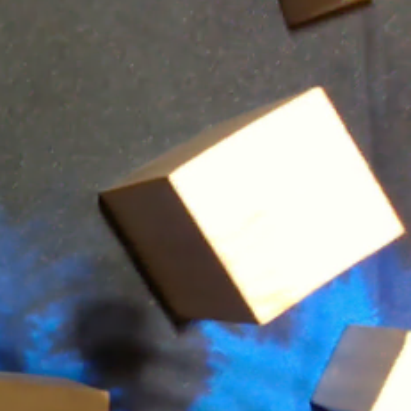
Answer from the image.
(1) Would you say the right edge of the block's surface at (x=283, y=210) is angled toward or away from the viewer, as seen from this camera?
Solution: away
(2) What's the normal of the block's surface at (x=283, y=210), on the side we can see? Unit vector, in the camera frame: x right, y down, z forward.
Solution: x=0.44, y=-0.06, z=-0.89
